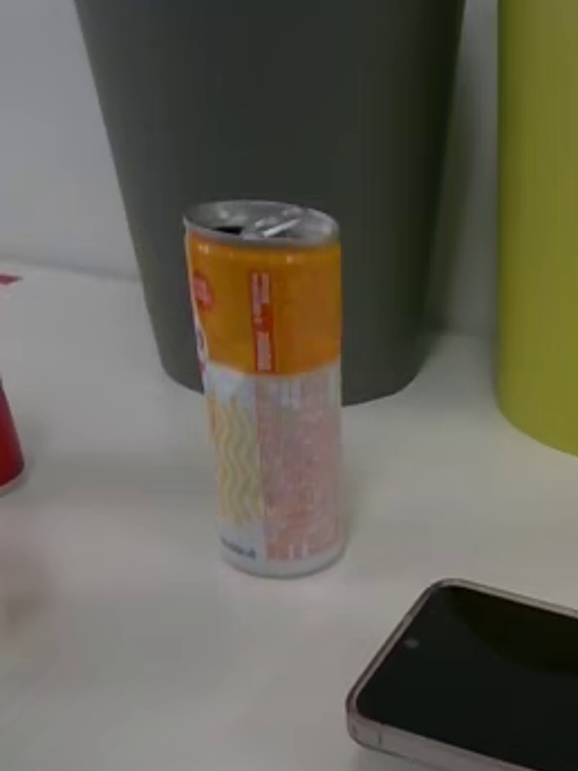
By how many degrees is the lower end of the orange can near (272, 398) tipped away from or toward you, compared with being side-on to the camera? 24 degrees away
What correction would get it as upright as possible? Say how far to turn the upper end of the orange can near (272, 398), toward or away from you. turn it 1 degree away from me
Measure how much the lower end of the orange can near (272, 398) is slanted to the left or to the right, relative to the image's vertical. 3 degrees right
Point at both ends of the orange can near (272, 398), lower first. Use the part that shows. (283, 575) and (260, 201)
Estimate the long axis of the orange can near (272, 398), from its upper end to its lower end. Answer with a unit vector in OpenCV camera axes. [0.01, 0.92, 0.38]
